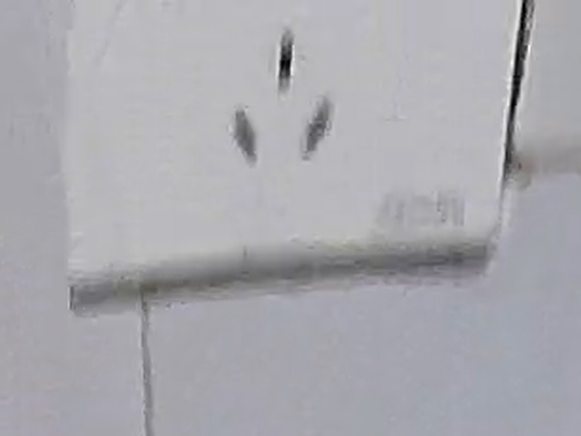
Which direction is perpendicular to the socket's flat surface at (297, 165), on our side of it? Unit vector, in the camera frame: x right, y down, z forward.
(-0.16, 0.09, -0.98)

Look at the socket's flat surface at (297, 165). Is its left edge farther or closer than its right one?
Farther

